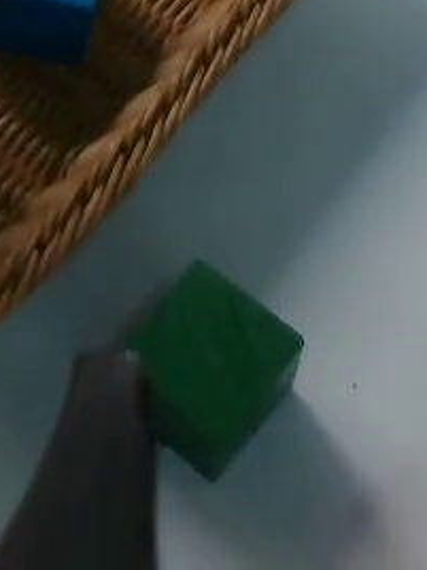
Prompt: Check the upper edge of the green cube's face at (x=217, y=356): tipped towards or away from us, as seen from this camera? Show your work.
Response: Normal (right, down, forward): x=0.09, y=-0.39, z=-0.92
Result: Away.

